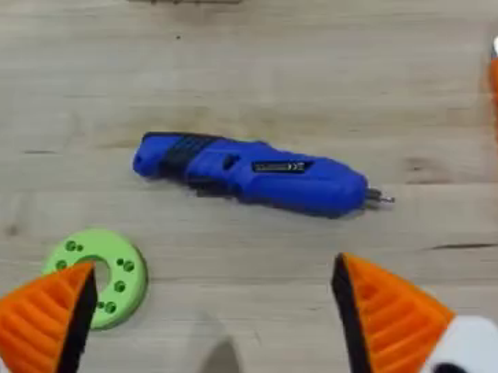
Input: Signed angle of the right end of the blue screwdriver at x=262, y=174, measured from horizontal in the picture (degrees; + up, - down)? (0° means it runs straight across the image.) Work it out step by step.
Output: Ends: right x=393, y=201; left x=136, y=149
Result: -11
